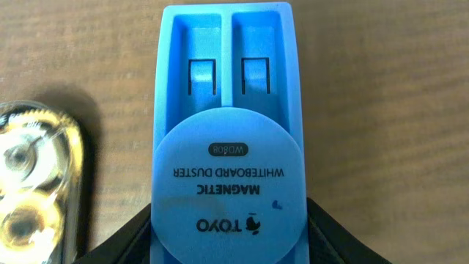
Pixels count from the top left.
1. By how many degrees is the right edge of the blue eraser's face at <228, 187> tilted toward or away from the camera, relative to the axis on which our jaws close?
0 degrees
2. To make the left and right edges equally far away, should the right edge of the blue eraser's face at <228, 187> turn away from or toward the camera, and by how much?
Turn it 2 degrees away from the camera
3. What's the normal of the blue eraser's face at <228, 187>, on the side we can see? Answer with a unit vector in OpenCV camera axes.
(0.00, -0.14, -0.99)
